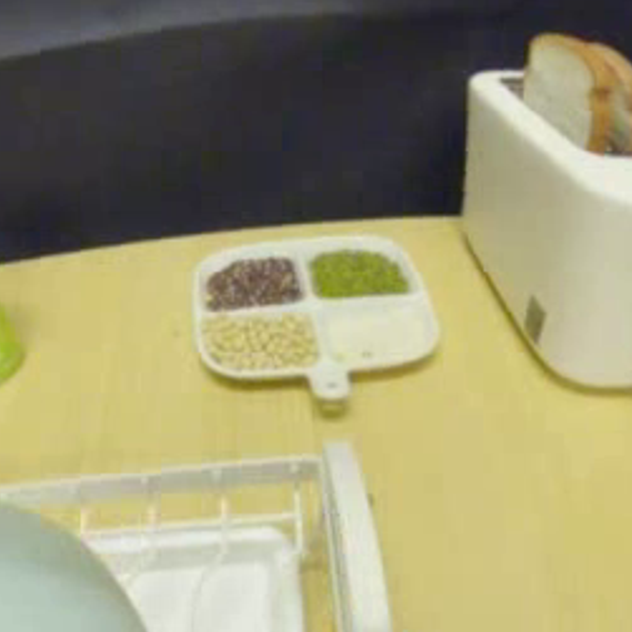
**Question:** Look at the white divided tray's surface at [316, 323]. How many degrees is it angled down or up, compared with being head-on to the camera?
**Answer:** 51 degrees up

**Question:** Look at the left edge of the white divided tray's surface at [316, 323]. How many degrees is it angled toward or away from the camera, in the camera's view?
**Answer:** 6 degrees away from the camera

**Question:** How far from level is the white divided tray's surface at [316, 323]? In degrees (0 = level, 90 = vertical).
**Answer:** 1 degree

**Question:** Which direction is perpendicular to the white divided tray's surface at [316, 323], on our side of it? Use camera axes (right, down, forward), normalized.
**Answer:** [-0.06, -0.78, -0.62]

